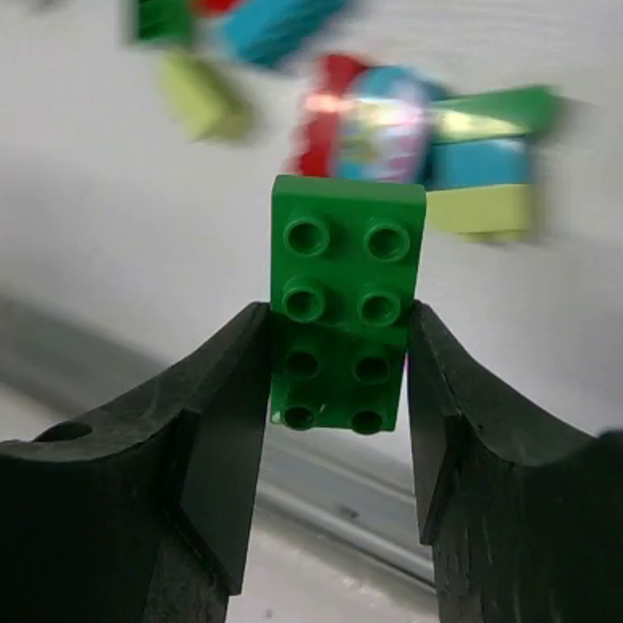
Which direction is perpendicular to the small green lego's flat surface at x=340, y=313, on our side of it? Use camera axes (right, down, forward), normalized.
[-0.10, 0.48, -0.87]
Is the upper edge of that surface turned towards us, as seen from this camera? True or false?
true
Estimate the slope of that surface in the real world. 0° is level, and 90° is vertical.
27°
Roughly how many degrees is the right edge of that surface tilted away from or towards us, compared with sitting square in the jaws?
towards by 1°
